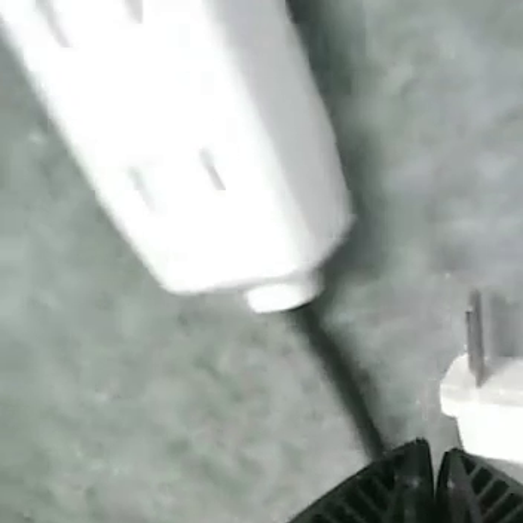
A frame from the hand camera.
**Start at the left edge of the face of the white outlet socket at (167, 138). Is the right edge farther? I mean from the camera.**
no

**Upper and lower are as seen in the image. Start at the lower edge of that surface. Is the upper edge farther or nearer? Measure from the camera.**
nearer

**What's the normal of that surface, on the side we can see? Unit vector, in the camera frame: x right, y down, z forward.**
[-0.39, 0.48, -0.78]

